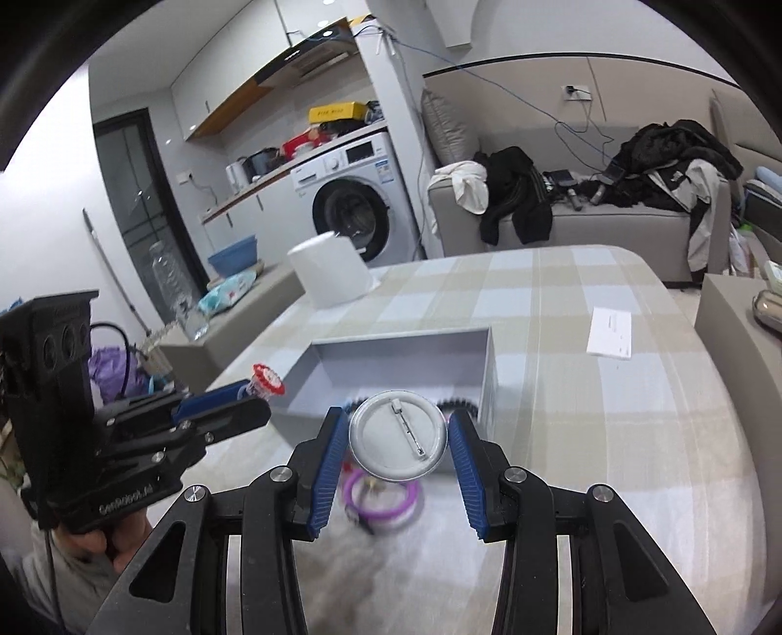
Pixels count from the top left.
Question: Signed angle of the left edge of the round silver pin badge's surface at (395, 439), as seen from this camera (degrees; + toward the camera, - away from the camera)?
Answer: 1

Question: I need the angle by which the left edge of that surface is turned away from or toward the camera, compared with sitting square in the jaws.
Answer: 1 deg toward

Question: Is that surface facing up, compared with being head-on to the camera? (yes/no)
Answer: yes

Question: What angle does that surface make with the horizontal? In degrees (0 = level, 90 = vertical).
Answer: 26 deg

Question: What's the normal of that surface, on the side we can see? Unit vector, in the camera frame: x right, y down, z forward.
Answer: (0.00, -0.68, -0.74)

